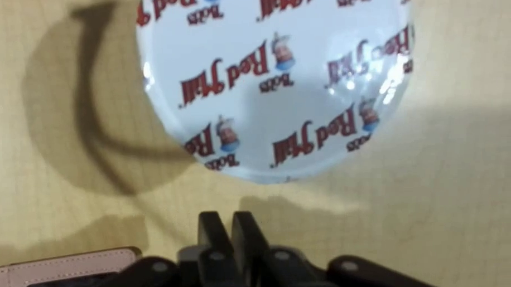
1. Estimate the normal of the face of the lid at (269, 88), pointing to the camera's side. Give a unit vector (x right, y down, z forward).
[0.28, 0.00, -0.96]
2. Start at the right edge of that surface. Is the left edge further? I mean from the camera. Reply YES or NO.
NO
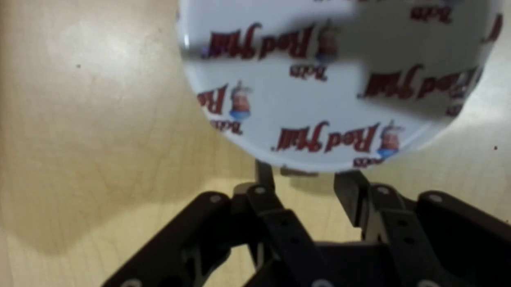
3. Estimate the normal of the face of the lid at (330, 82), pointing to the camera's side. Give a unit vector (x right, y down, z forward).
[-0.07, 0.31, -0.95]
